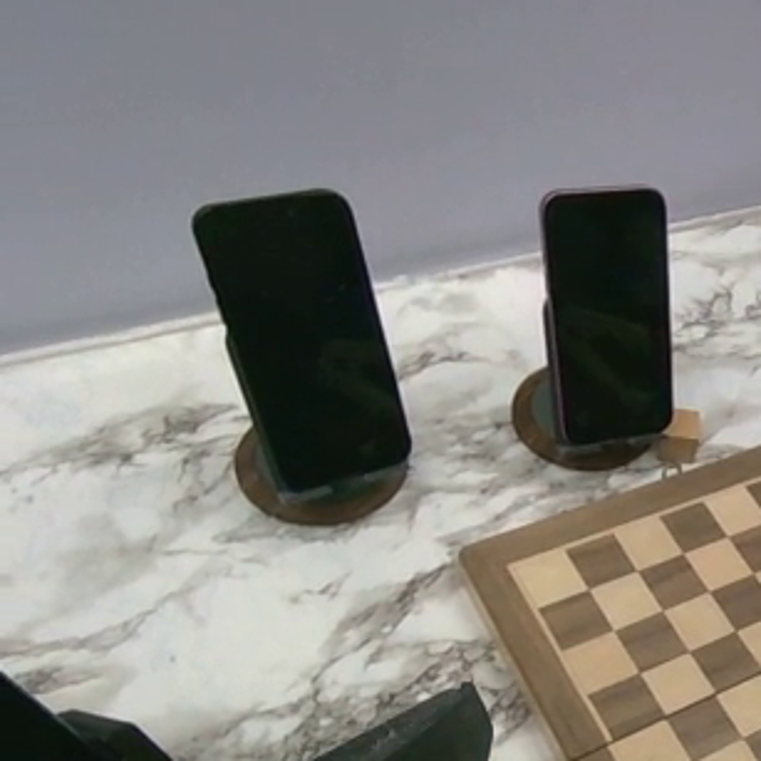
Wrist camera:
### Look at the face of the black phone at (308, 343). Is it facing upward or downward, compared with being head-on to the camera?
Down.

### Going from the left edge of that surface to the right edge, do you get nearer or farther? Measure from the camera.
Farther.

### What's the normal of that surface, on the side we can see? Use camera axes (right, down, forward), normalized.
[0.21, 0.30, -0.93]

